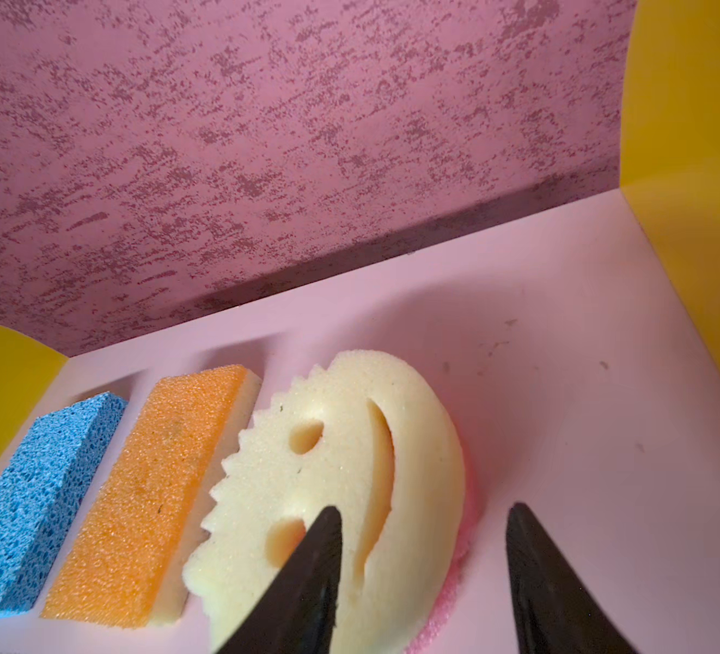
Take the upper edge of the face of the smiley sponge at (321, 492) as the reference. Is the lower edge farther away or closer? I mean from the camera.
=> closer
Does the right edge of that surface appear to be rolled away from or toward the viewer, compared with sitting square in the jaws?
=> toward
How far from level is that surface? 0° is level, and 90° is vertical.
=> 1°
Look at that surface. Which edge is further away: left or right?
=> left
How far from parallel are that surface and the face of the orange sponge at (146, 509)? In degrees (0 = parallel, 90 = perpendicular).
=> 1°
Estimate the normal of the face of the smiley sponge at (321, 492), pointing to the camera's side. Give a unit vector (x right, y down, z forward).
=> [-0.48, -0.57, -0.66]
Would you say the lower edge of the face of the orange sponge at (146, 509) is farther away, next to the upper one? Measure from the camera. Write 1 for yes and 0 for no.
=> 0
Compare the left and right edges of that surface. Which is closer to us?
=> right
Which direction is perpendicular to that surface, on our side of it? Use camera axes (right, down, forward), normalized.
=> [-0.47, -0.58, -0.67]
